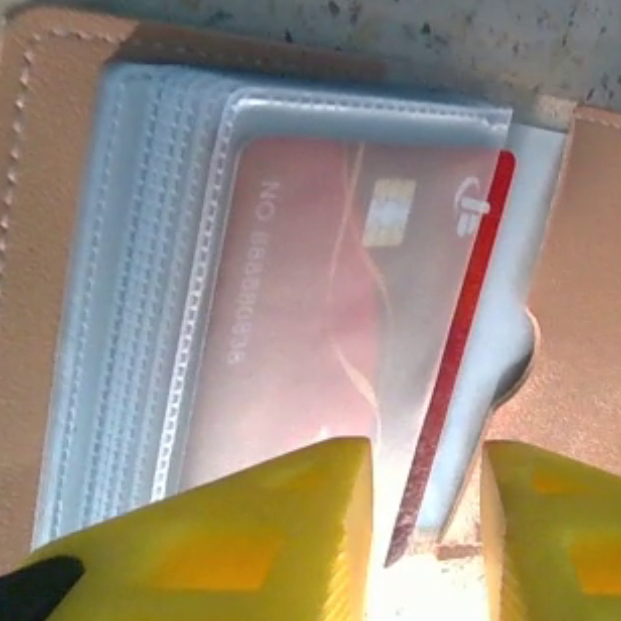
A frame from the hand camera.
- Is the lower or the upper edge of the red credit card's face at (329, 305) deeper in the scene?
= lower
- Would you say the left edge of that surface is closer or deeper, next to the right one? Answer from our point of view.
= closer
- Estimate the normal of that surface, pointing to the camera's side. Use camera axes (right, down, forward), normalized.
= x=0.55, y=0.45, z=-0.71
